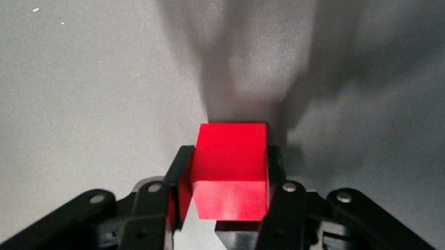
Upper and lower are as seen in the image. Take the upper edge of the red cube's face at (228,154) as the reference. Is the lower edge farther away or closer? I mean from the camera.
closer

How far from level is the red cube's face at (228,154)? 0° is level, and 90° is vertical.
88°

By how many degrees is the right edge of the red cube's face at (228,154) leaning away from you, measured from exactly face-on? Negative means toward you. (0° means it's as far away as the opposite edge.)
-4

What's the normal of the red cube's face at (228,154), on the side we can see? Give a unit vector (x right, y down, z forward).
(-0.07, -0.68, -0.73)

